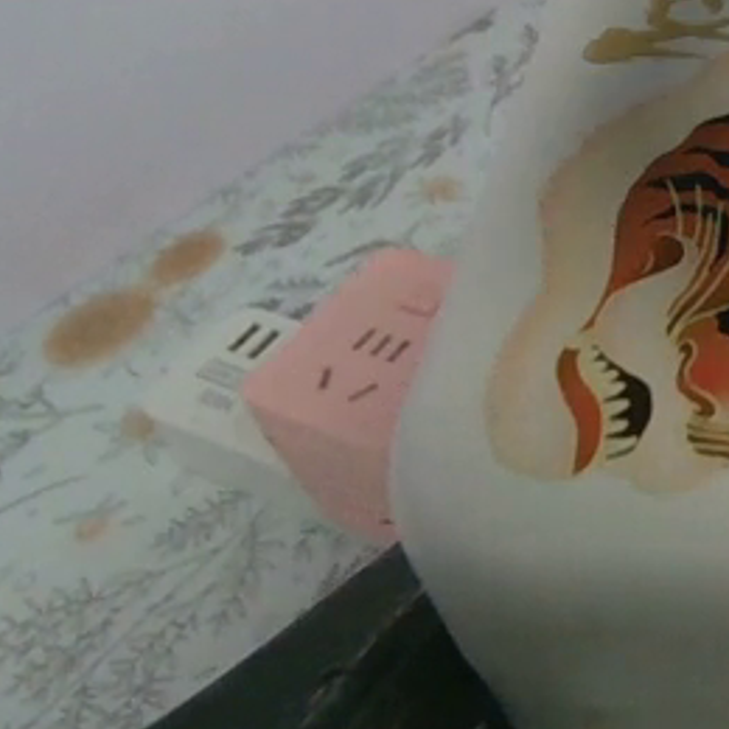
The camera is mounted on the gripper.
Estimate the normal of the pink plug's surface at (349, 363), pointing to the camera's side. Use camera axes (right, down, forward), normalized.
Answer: (-0.38, -0.63, -0.68)
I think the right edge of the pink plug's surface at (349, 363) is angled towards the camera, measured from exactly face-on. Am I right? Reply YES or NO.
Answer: YES
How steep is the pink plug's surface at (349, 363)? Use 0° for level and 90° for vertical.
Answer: 1°
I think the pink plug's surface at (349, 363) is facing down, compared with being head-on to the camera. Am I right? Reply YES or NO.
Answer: NO
